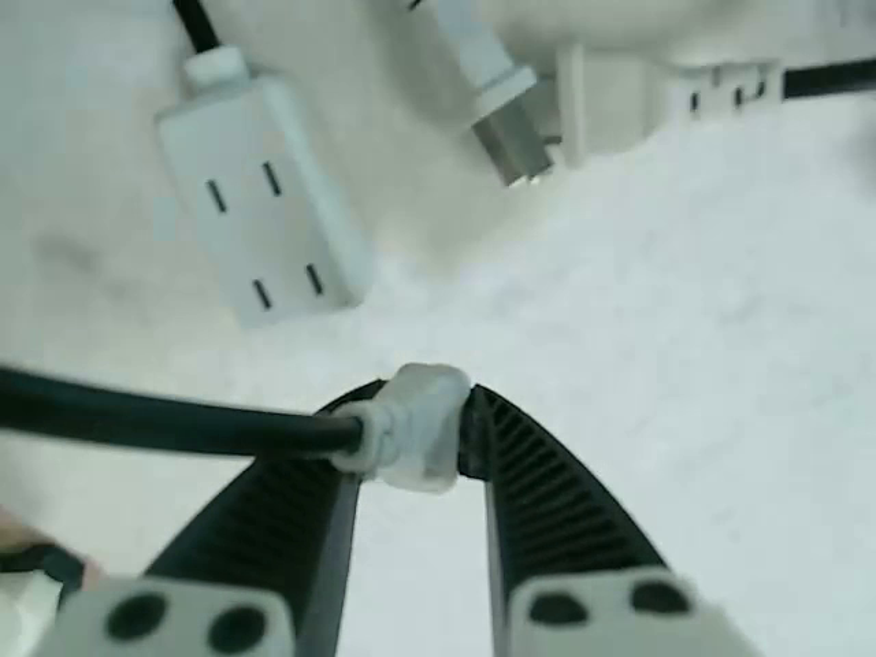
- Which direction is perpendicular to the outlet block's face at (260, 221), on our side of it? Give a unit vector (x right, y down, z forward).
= (-0.04, 0.37, -0.93)
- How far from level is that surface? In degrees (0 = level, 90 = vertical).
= 6 deg
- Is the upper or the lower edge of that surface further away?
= the lower edge
